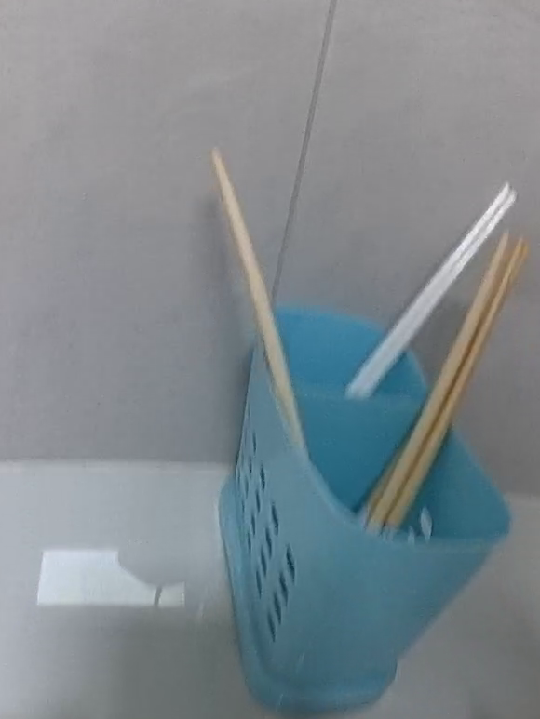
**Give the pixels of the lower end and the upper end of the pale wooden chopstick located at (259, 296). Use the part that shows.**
(298, 448) and (212, 149)

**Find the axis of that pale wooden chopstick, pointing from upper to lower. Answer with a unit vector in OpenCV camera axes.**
(0.22, 0.93, -0.29)

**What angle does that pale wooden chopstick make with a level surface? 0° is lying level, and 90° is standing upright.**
38°

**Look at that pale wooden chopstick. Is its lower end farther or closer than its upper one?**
Closer

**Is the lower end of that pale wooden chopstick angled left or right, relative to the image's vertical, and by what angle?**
Right by 16°

